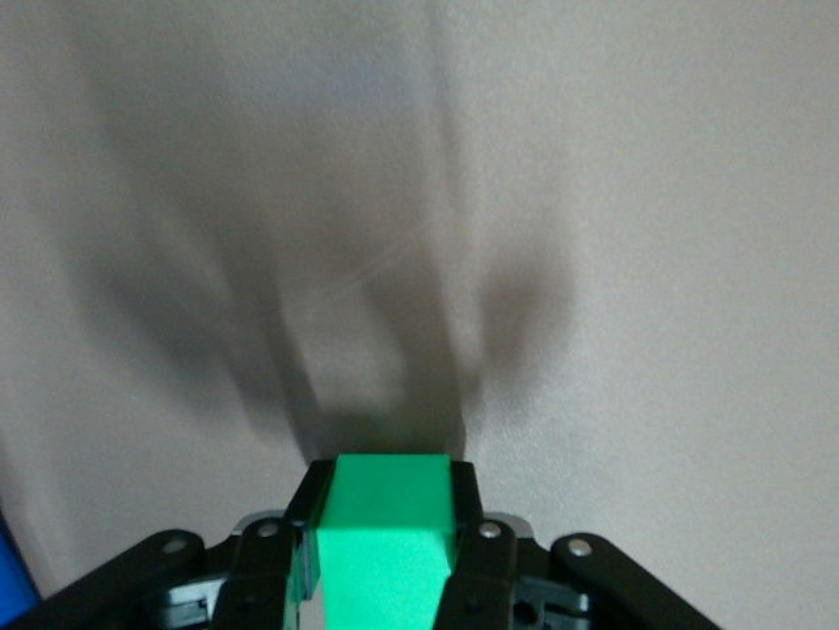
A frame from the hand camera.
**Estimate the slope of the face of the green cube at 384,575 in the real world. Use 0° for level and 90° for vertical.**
5°

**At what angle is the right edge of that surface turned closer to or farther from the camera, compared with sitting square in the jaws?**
0°

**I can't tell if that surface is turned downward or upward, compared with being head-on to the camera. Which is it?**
Downward

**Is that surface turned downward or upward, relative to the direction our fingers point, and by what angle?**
Downward by 9°

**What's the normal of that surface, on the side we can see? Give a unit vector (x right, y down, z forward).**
x=-0.01, y=0.22, z=-0.97

